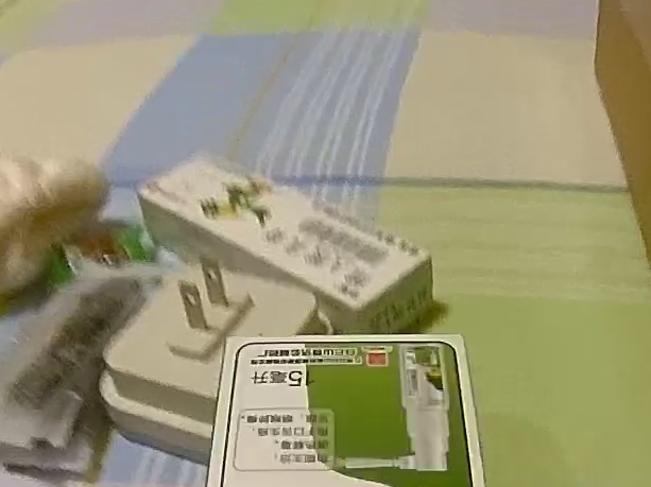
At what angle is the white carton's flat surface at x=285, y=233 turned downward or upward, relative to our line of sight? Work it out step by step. Normal (right, down, forward): (-0.09, -0.80, -0.59)
Result: up by 55°
